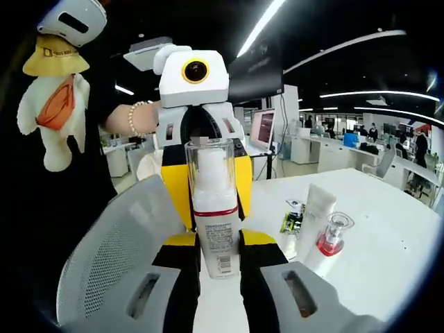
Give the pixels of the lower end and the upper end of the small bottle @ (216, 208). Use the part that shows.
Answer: (223, 278) and (210, 137)
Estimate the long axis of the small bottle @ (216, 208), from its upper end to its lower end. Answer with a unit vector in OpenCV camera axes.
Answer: (0.07, 0.98, 0.16)
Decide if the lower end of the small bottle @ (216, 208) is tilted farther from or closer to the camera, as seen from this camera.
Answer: Farther from the camera.
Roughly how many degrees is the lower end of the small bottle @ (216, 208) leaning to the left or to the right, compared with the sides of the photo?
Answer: 5° to the right.
